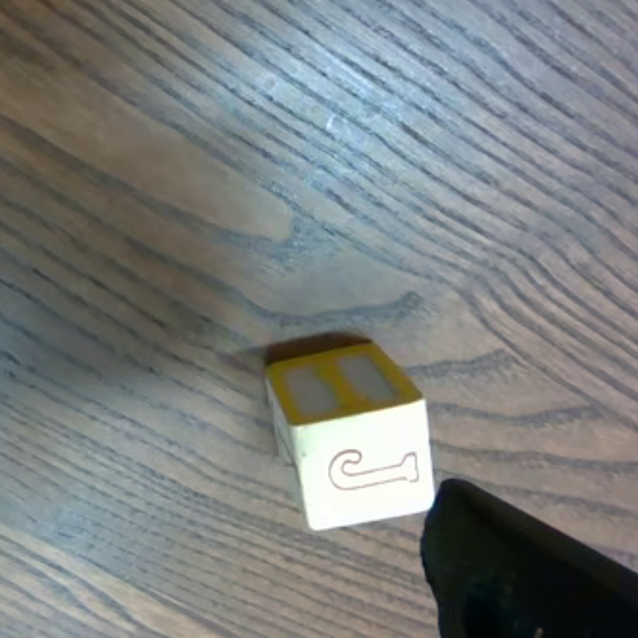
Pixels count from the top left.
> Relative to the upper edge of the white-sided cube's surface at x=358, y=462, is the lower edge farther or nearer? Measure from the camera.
Farther
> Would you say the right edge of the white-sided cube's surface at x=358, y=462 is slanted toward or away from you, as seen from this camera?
Away from me
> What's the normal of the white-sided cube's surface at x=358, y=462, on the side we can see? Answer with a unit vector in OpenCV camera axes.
(0.27, 0.37, -0.89)
